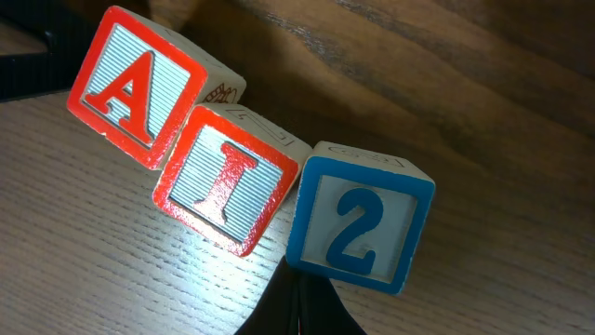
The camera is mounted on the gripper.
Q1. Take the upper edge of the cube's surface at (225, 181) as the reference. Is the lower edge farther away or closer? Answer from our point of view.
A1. farther away

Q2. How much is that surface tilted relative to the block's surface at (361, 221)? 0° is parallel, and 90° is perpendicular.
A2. 3°

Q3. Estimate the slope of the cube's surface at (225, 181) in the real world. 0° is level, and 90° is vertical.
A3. 1°

